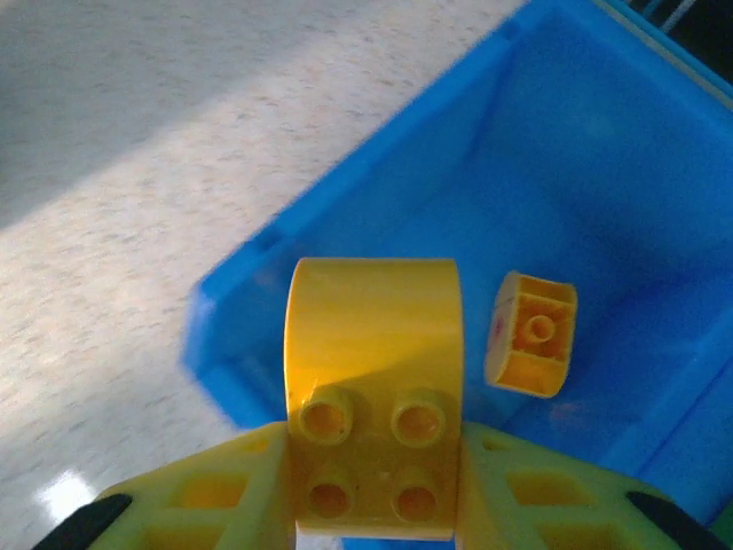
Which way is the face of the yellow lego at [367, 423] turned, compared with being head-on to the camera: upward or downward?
Down
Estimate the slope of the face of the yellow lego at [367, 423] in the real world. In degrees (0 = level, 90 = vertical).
21°
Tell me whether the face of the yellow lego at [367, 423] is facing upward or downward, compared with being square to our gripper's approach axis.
Up
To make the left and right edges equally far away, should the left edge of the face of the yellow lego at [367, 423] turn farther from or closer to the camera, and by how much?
Turn it closer to the camera by 2°
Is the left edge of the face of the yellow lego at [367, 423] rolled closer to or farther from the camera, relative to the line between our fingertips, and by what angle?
Farther by 1°
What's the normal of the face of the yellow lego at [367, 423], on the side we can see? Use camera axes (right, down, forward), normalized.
(-0.03, 0.11, -0.99)
